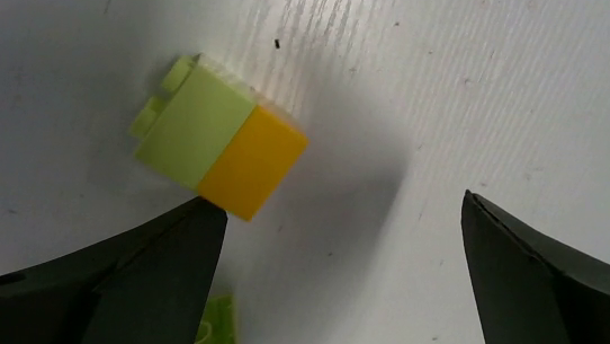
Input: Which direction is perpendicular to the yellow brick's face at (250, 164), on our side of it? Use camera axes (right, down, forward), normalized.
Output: (0.18, 0.36, -0.92)
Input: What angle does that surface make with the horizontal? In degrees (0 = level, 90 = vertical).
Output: 0 degrees
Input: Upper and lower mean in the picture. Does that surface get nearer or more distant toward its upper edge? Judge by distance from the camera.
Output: Nearer
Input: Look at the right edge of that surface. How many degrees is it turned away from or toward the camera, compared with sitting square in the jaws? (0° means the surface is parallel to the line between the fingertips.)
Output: Away by 17 degrees
